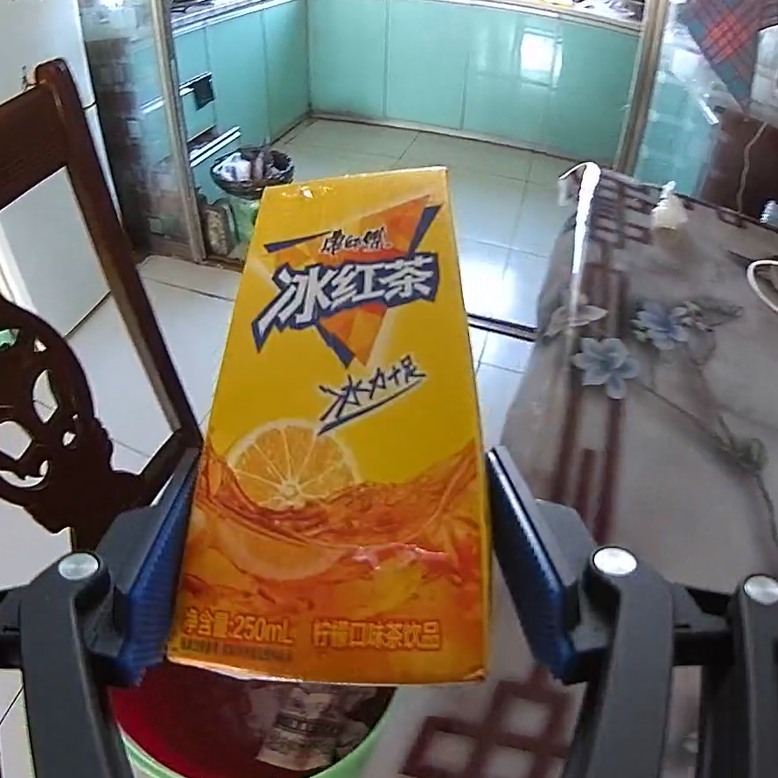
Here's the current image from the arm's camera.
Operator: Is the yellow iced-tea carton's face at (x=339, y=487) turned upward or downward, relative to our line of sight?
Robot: up
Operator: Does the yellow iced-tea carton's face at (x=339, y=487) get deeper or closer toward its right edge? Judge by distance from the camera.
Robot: closer
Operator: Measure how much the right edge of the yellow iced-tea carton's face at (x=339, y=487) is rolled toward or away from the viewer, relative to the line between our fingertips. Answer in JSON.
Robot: {"direction": "toward", "degrees": 9}
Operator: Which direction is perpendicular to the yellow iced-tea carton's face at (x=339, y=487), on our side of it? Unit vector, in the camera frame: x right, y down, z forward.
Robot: (-0.09, -0.49, -0.87)
